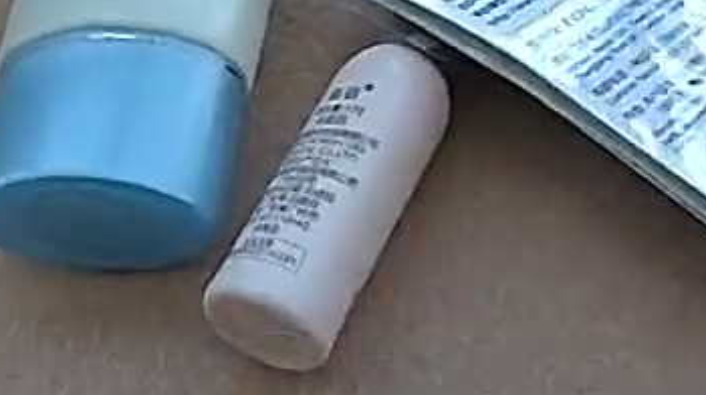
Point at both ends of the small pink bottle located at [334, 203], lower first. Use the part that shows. [252, 361] and [418, 46]
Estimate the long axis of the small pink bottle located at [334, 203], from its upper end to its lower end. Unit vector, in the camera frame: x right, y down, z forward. [-0.40, 0.77, -0.50]
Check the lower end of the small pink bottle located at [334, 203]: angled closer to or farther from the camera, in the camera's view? Closer to the camera.
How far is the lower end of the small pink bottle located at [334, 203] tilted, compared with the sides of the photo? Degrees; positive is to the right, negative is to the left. -28
